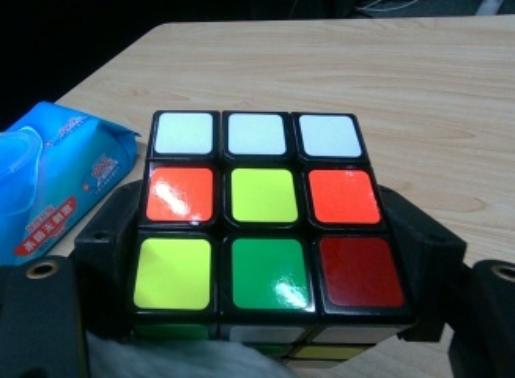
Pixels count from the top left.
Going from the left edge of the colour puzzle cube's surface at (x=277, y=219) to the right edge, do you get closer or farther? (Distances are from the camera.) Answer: farther
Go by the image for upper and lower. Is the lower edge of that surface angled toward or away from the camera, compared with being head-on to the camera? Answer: toward
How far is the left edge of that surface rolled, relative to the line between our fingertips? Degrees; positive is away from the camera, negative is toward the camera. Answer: 2
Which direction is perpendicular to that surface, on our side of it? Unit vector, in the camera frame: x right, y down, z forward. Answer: x=0.08, y=-0.55, z=-0.83
